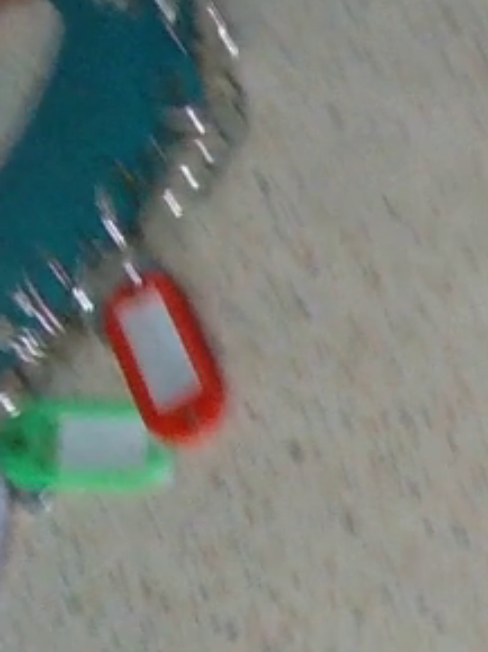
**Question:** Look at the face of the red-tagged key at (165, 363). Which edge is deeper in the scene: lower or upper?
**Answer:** the upper edge

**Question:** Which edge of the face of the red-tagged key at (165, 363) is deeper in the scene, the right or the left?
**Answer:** the left edge

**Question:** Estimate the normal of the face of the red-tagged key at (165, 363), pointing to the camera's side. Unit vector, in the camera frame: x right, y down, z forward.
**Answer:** x=-0.58, y=-0.22, z=-0.79

